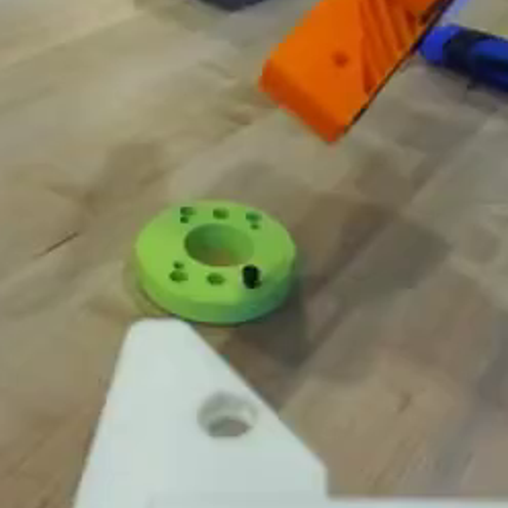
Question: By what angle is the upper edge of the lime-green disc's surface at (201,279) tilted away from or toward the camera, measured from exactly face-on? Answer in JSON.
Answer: {"direction": "away", "degrees": 47}

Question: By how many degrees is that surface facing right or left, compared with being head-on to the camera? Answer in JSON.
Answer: {"direction": "right", "degrees": 4}

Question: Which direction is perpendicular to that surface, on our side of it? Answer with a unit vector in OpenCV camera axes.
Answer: [0.09, -0.76, -0.65]

